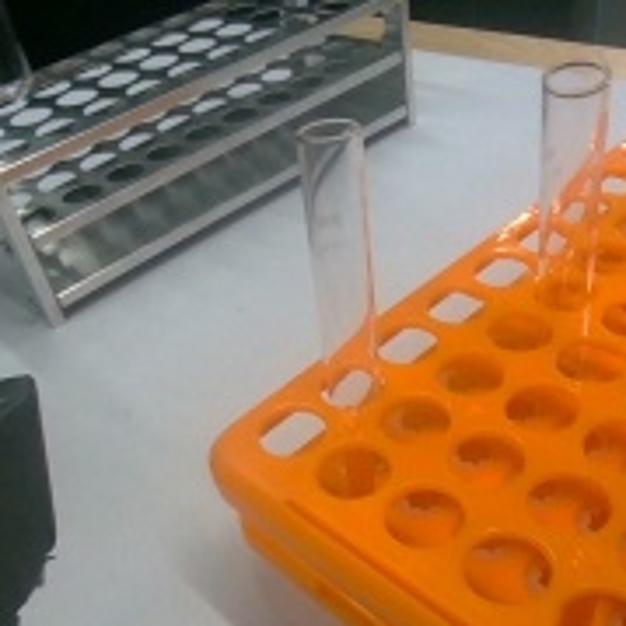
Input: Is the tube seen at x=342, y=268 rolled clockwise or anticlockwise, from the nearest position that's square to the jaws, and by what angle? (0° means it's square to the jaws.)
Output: 7 degrees anticlockwise
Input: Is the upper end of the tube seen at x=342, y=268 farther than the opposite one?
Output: No
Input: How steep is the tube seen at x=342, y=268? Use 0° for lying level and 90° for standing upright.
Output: 88 degrees
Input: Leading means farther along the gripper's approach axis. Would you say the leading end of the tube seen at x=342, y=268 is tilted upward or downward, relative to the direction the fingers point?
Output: Down
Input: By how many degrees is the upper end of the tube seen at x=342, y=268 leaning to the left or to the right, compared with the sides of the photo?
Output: 6 degrees left
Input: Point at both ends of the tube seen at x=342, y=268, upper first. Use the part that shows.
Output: x=327, y=119 and x=356, y=407
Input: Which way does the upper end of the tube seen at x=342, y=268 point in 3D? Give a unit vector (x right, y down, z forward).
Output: (-0.11, -0.81, -0.57)
